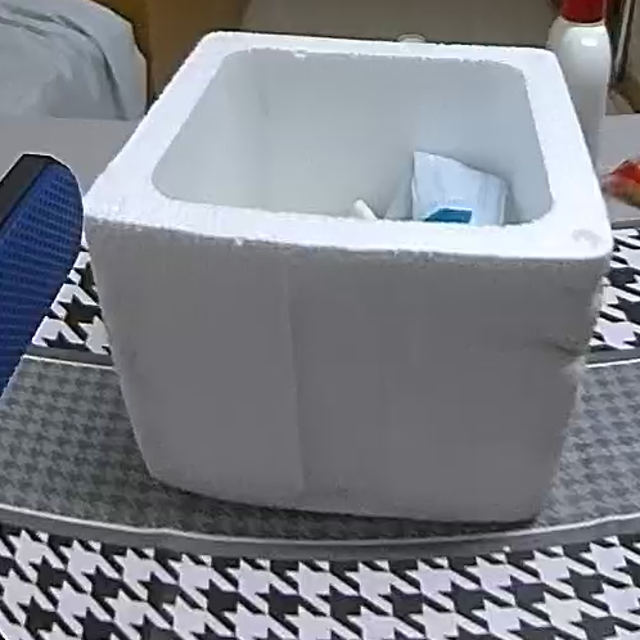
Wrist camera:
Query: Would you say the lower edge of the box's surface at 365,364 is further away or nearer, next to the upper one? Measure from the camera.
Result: Further away.
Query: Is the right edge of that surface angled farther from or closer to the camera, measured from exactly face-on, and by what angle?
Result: Closer by 6 degrees.
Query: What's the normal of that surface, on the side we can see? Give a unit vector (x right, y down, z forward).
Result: x=-0.13, y=0.68, z=-0.73
